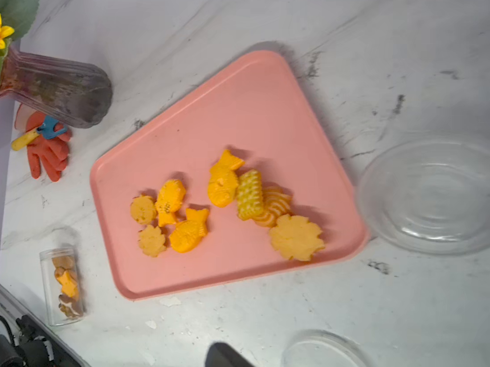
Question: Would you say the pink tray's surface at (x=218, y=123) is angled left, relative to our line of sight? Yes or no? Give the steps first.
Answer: Normal (right, down, forward): (-0.34, -0.05, -0.94)
Result: Yes.

